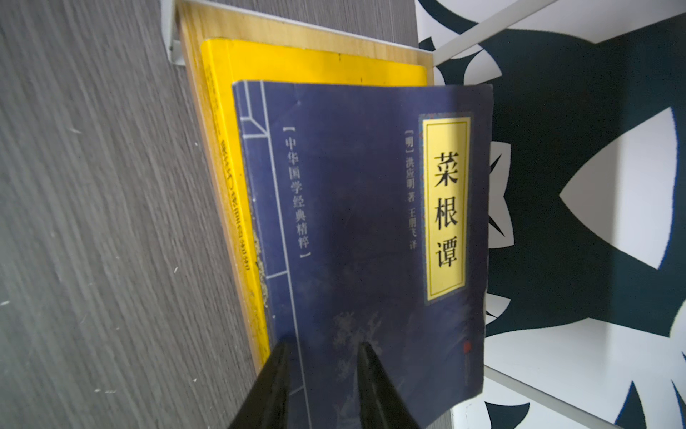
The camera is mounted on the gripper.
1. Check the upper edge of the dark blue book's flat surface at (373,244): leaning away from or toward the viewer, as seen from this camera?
Toward
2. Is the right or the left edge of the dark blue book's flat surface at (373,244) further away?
Right
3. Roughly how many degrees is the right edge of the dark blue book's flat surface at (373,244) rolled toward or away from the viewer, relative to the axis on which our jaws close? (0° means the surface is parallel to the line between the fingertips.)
Away by 25°
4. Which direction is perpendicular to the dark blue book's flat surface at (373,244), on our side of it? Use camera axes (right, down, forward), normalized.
x=0.49, y=0.11, z=-0.87
